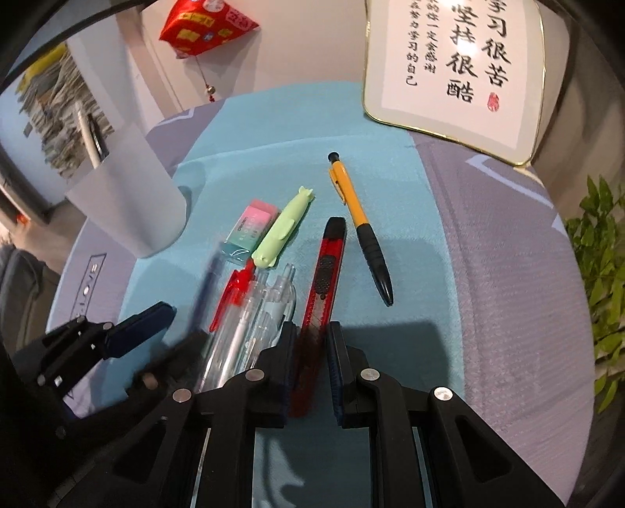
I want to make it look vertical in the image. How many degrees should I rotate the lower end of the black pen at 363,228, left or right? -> Turn it 23 degrees left
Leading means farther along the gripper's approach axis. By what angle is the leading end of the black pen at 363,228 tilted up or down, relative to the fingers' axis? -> 46 degrees up
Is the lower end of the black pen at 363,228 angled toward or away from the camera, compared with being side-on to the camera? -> Toward
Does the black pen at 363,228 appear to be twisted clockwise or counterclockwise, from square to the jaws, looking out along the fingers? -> Counterclockwise
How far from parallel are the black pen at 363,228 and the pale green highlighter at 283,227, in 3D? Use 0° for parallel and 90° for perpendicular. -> 39 degrees
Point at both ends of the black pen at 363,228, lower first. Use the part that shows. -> 392,305 and 329,153
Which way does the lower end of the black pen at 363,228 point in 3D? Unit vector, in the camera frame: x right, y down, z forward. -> x=0.21, y=0.83, z=-0.52
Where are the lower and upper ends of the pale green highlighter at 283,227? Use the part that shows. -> 258,267 and 309,188
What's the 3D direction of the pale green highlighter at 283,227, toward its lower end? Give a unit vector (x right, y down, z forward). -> x=-0.45, y=0.80, z=-0.39
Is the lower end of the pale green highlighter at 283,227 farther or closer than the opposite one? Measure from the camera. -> Closer
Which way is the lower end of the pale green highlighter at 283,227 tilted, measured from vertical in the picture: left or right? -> Left
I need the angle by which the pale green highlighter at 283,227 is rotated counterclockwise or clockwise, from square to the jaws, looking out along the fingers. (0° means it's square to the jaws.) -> 32 degrees clockwise
